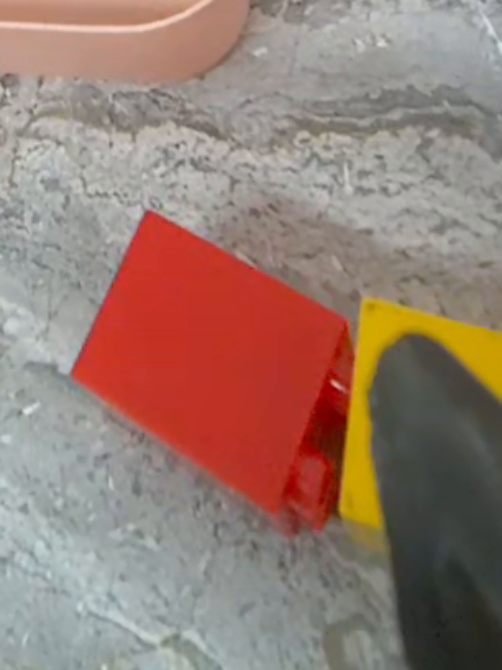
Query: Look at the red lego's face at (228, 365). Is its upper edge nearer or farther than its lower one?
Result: farther
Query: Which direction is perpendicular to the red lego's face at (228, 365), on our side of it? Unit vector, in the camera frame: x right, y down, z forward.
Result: [-0.10, -0.22, -0.97]
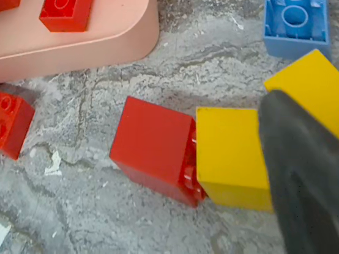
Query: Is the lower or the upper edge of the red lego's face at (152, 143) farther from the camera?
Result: the upper edge
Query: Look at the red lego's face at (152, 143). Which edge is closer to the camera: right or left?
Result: the right edge
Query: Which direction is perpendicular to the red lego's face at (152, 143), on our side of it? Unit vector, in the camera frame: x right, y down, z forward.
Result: [-0.28, -0.35, -0.89]
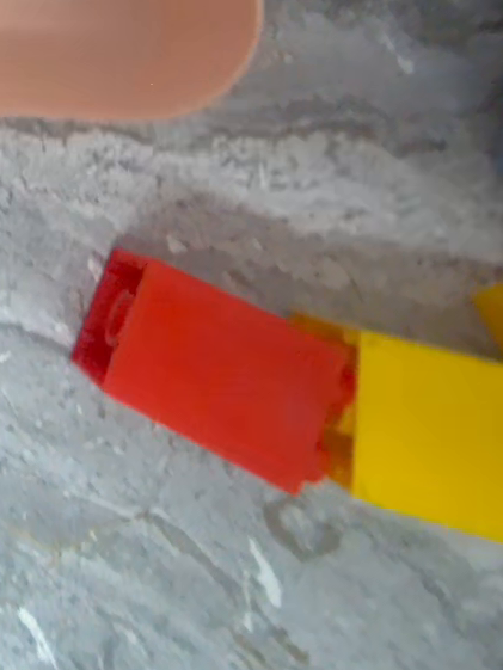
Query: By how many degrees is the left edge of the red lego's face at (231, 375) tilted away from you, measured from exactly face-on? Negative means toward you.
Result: -18
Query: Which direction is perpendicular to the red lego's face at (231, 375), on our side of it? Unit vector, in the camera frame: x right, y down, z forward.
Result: [0.33, 0.14, -0.94]
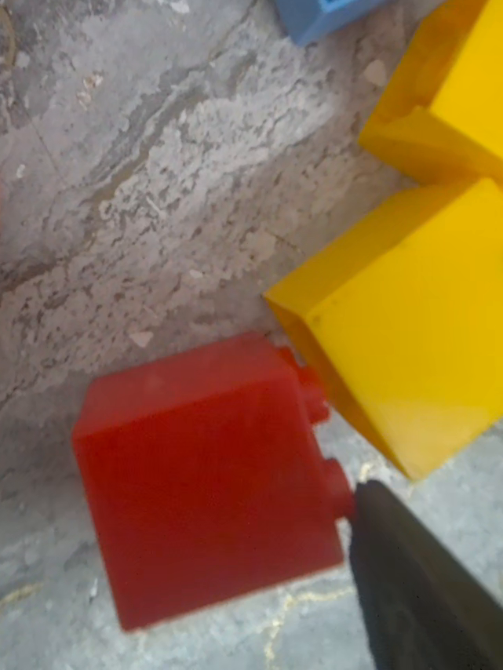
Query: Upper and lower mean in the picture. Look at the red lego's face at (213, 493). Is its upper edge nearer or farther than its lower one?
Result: nearer
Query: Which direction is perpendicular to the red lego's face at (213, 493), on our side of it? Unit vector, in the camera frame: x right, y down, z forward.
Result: [0.18, 0.18, -0.97]
